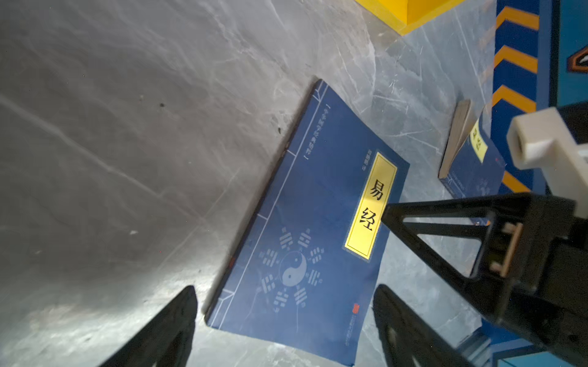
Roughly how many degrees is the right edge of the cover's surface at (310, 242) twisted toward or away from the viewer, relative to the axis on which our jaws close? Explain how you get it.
Normal (right, down, forward): (0.48, -0.01, -0.88)
Line between the fingertips: (1.00, 0.00, 0.05)
Result: 26 deg away

